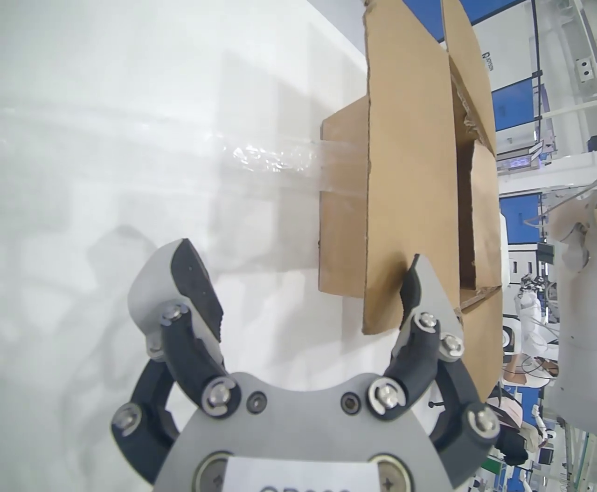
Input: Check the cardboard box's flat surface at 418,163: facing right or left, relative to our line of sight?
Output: right
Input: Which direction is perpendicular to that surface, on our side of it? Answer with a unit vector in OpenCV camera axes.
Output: x=0.57, y=-0.01, z=-0.82
